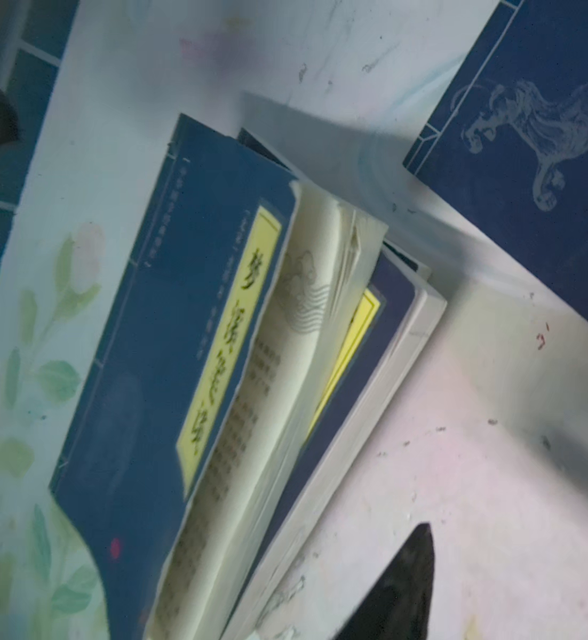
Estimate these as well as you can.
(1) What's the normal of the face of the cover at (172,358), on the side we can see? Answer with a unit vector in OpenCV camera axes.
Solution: [-0.83, -0.08, -0.55]
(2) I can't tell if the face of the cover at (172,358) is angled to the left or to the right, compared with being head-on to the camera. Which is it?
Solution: left
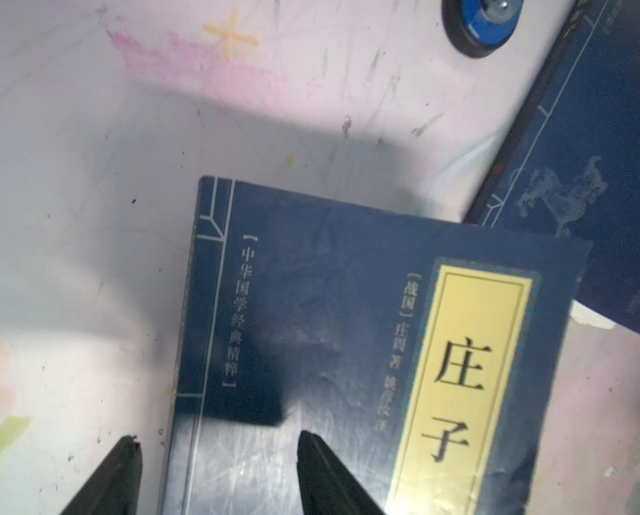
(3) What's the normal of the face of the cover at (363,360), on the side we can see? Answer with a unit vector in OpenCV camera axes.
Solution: [0.42, 0.02, -0.90]
